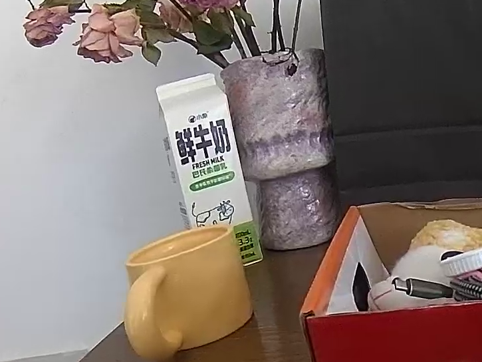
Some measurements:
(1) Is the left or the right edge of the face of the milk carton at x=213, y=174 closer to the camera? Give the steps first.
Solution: Normal (right, down, forward): x=0.24, y=0.01, z=-0.97
Result: Left.
